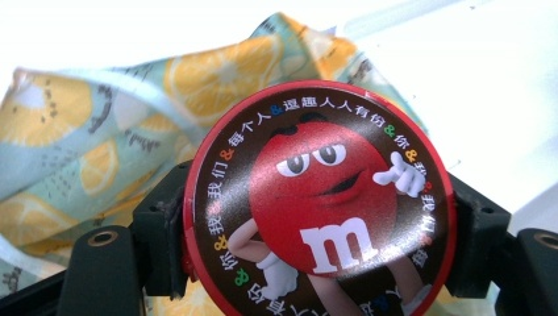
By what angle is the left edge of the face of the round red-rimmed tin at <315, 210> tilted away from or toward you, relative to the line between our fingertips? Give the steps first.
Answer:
Normal (right, down, forward): [0.05, -0.21, -0.98]
Line between the fingertips: [1.00, 0.00, 0.00]
Result: Toward me by 3°
